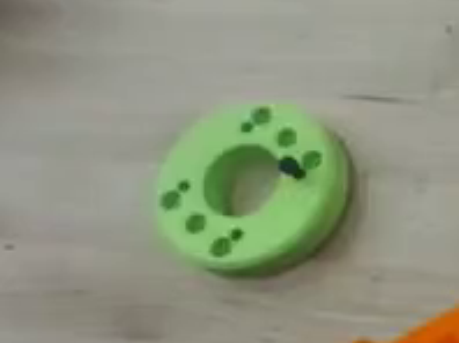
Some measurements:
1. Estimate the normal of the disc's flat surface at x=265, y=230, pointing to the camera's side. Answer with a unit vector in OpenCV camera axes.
x=-0.52, y=-0.39, z=-0.76
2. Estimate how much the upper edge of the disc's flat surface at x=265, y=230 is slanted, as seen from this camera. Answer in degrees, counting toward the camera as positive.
-23
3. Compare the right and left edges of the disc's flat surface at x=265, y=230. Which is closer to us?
Right
